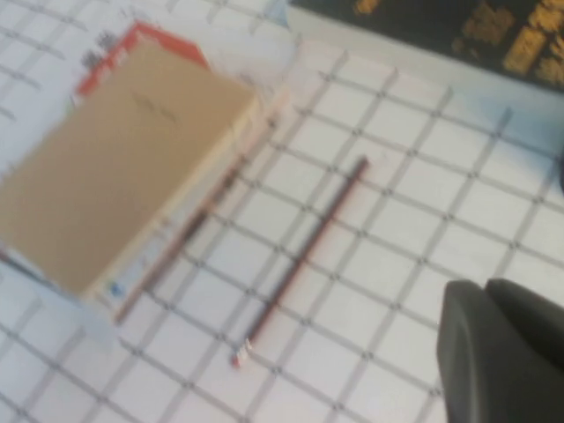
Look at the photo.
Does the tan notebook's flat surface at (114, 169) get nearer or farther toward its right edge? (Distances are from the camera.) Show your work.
Normal (right, down, forward): x=-0.18, y=-0.45, z=-0.88
Result: Nearer
